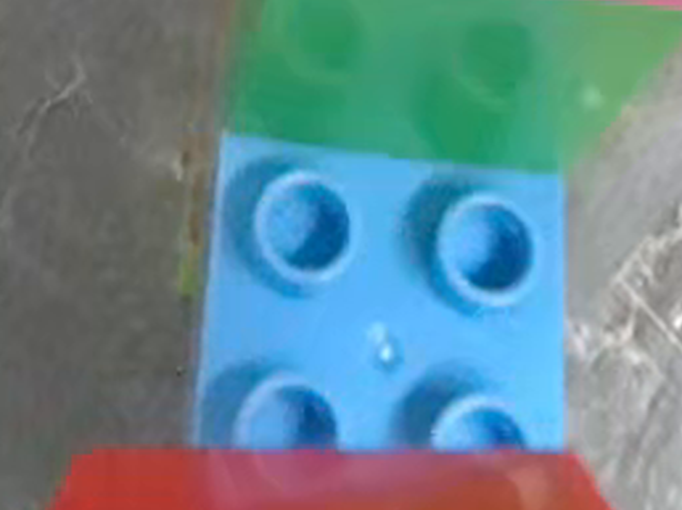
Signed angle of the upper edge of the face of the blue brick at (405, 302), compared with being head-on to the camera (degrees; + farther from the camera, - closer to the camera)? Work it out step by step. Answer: Normal (right, down, forward): (-0.05, -0.20, -0.98)
Result: 10
